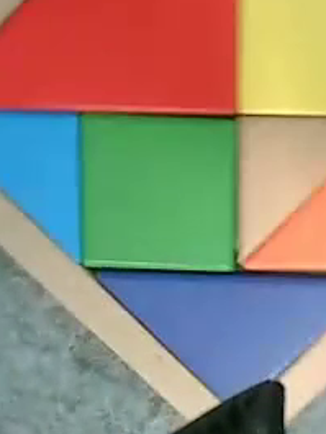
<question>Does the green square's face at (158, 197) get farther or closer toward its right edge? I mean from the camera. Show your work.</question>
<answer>Normal (right, down, forward): (-0.19, 0.15, -0.97)
Result: Closer.</answer>
